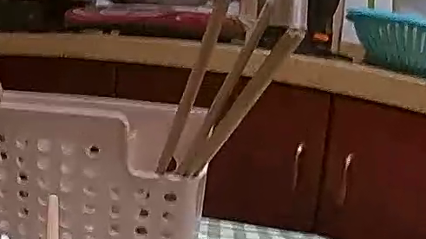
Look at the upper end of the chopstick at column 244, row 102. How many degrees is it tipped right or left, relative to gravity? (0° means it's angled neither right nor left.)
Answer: 29 deg right
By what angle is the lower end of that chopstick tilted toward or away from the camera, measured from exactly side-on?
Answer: 31 deg away
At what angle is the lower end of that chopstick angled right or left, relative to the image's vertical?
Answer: 36 deg left
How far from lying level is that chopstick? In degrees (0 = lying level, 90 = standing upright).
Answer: 53 deg
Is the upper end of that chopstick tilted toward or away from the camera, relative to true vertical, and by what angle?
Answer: 27 deg toward
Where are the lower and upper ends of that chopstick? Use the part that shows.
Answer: column 187, row 178 and column 299, row 26
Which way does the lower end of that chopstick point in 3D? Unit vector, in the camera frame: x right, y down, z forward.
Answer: (-0.49, 0.68, 0.55)
